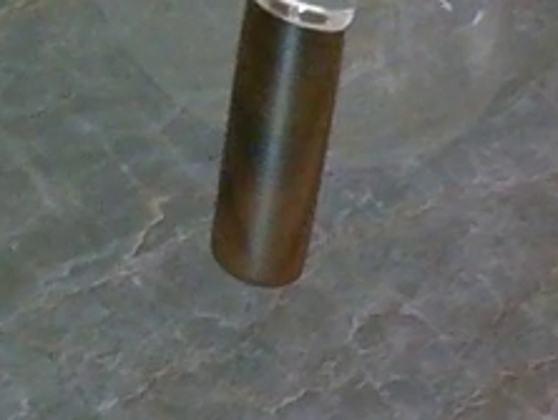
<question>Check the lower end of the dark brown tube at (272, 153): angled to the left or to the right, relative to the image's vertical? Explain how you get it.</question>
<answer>Ends: lower (250, 283); upper (295, 13)
Result: to the left</answer>
